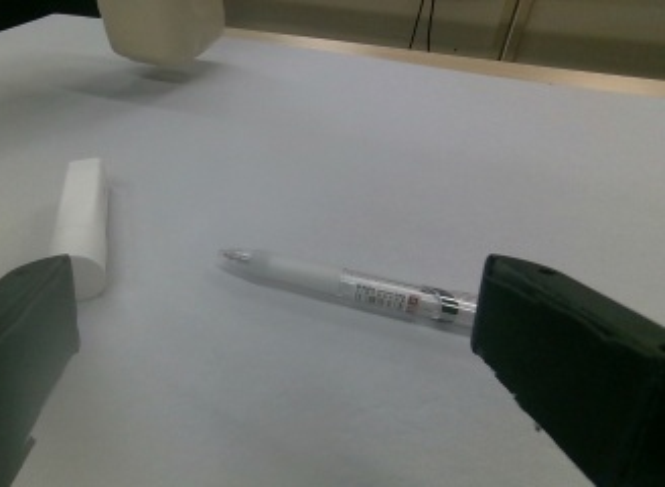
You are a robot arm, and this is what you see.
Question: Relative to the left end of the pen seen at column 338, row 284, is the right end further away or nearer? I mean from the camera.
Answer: Nearer

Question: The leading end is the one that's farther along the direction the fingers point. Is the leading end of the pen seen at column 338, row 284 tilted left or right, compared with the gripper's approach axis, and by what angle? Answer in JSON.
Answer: {"direction": "left", "degrees": 63}

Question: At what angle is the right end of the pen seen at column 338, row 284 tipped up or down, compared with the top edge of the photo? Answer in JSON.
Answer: {"direction": "down", "degrees": 14}

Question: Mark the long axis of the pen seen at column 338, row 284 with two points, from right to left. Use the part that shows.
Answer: column 474, row 318 and column 219, row 255

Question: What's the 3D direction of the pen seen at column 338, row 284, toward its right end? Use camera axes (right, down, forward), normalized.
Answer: [0.96, 0.21, -0.20]

